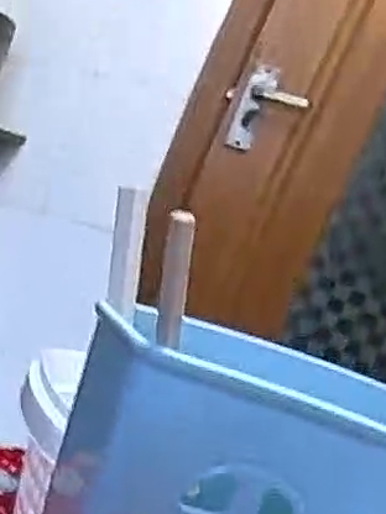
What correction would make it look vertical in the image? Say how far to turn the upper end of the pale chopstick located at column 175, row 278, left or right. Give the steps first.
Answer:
Ends: upper column 184, row 210; lower column 166, row 347
Result: turn it left by 7 degrees
